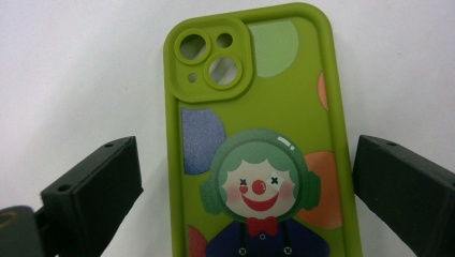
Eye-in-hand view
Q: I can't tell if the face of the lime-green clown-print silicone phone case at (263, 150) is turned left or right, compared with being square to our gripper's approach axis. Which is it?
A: Left.
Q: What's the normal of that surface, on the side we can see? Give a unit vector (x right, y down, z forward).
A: x=-0.14, y=-0.11, z=-0.98
